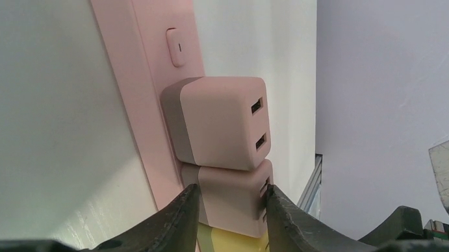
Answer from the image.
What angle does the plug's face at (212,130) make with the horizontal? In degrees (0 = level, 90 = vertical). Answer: 85 degrees.
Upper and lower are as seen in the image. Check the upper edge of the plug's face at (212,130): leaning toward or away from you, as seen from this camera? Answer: Toward me.
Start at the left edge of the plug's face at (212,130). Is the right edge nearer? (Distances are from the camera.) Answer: Yes.
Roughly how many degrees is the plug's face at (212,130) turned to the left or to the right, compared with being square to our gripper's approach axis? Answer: 23 degrees to the left.
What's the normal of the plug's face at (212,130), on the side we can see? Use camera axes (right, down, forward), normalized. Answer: x=-0.40, y=0.40, z=-0.82
